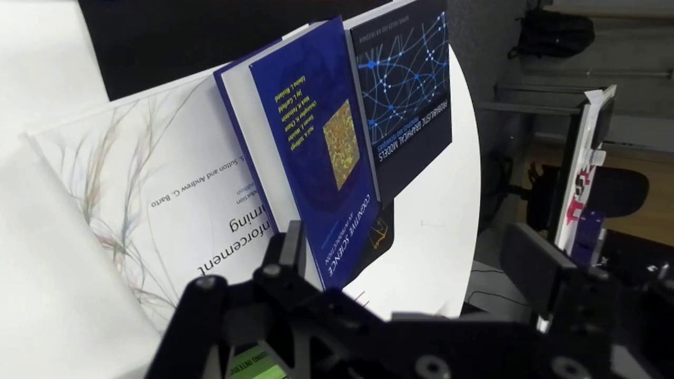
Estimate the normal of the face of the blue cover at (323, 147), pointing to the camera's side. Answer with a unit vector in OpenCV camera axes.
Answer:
[0.91, 0.03, -0.41]
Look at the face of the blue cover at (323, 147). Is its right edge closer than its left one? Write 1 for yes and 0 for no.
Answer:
0
